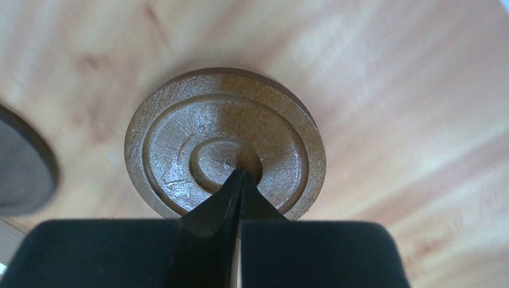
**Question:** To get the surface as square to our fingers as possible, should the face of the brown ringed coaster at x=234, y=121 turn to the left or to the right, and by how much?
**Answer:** Turn it to the right by 4 degrees.

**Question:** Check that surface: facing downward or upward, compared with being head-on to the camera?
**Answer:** Downward.

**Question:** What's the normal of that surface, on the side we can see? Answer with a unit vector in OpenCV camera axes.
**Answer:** x=-0.07, y=0.44, z=-0.89

